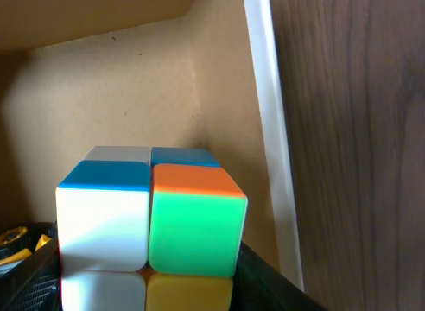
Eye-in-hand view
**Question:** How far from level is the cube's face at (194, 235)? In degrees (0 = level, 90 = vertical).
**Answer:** 5°

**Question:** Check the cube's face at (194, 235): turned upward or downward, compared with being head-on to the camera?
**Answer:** downward

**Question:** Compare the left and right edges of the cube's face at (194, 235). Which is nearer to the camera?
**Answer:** the left edge

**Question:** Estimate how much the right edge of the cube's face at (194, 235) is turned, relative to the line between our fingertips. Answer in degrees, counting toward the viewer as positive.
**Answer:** 1

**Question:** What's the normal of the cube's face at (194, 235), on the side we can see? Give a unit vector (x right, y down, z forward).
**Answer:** [0.20, 0.26, -0.94]

